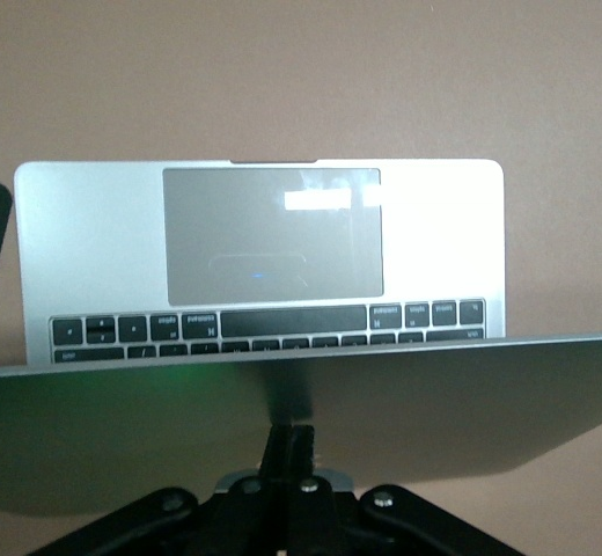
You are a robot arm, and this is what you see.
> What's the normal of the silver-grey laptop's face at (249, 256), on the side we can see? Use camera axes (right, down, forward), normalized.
[0.09, 0.01, -1.00]
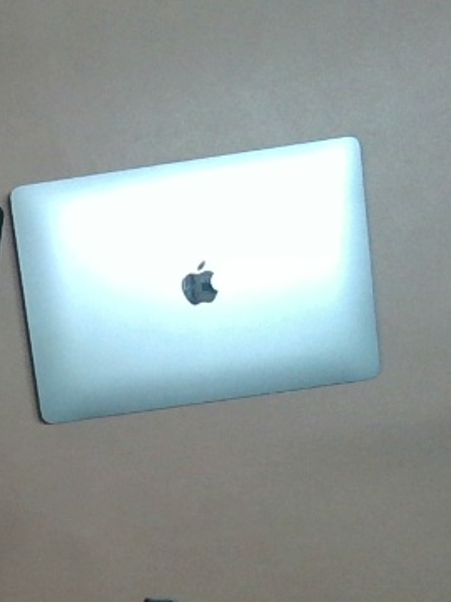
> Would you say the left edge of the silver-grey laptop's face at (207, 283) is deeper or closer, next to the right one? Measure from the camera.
closer
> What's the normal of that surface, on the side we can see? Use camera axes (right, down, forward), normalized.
[0.30, -0.01, -0.95]
